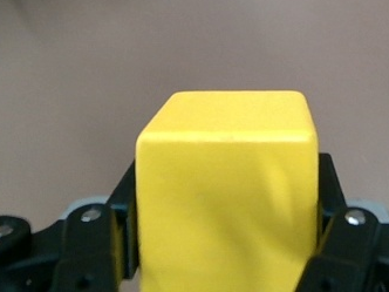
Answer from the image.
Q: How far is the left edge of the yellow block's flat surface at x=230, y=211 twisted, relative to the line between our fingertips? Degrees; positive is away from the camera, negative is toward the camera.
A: -1
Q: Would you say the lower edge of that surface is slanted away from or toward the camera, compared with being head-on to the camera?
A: Away
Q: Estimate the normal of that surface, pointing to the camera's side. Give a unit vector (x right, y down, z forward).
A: x=-0.13, y=0.32, z=-0.94
